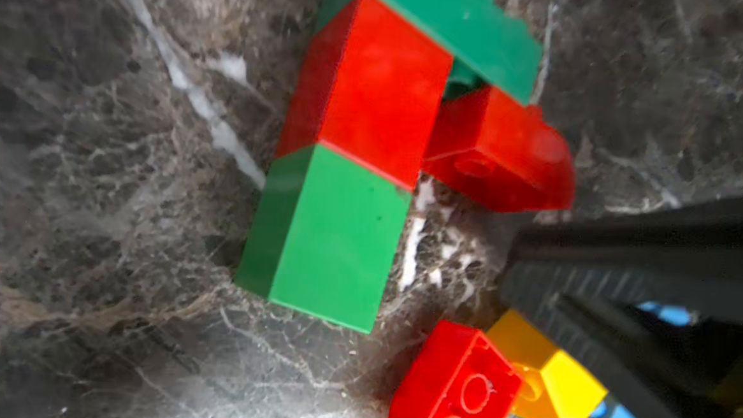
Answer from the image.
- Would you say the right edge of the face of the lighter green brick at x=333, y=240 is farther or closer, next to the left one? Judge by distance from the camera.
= farther
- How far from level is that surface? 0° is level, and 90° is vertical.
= 2°
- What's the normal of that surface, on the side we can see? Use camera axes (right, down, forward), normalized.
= [0.51, -0.04, -0.86]
